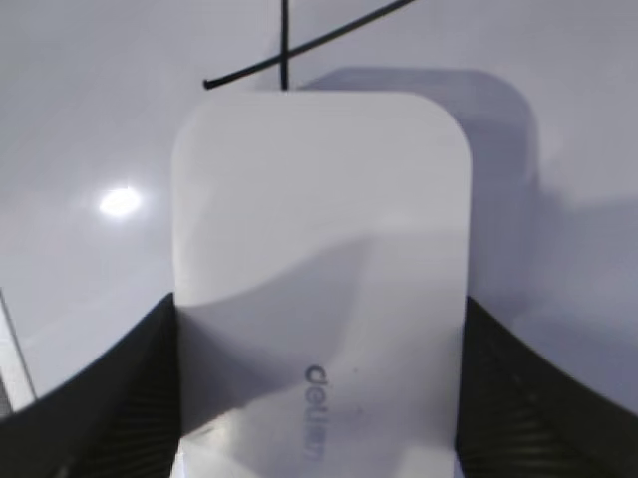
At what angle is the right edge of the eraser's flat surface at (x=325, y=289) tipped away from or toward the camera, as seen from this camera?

Toward by 1°.

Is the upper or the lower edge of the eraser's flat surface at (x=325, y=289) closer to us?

Upper.

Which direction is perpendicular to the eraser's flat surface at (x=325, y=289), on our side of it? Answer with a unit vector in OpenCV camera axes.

(-0.03, 0.14, -0.99)

